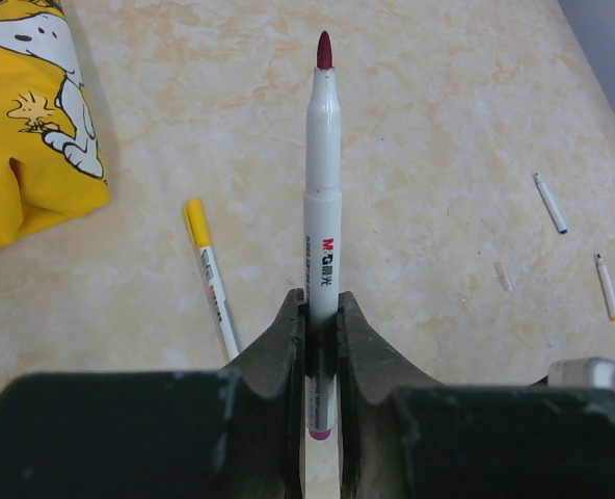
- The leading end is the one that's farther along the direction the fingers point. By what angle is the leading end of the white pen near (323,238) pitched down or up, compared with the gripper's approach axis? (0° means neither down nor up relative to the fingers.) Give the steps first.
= Ends: upper (325,31); lower (320,439)
Axis, lower to upper (right, down, forward): x=-0.01, y=-0.87, z=-0.49
Fingers: x=0.03, y=-0.76, z=0.65
Result: 70° up.
